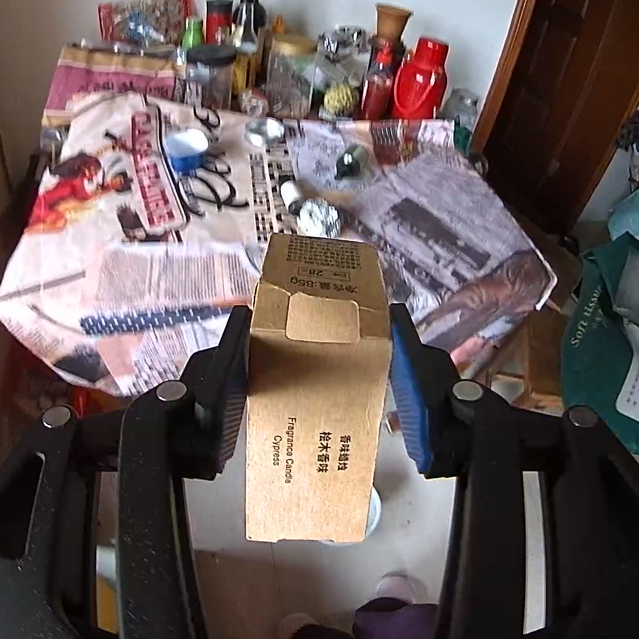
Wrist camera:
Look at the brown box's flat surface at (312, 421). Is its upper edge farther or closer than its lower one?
Closer.
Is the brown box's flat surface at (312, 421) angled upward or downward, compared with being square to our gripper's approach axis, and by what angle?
20° upward.
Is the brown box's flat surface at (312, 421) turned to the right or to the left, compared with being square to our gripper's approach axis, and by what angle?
5° to the right.
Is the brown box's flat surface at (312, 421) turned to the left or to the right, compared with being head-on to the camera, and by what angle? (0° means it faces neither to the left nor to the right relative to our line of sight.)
5° to the right.
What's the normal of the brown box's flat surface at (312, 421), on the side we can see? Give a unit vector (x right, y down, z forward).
x=0.10, y=0.18, z=-0.98
